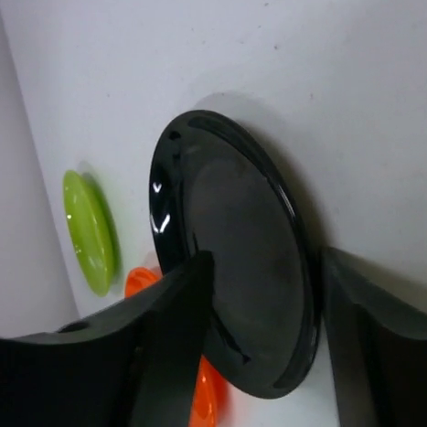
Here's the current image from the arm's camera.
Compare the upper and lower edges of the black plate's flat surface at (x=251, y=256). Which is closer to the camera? The upper edge.
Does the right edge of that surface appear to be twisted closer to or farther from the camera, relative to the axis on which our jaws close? Closer to the camera.
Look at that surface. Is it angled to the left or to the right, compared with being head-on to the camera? To the left.
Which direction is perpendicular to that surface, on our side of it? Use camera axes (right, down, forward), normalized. [-0.85, 0.22, -0.48]
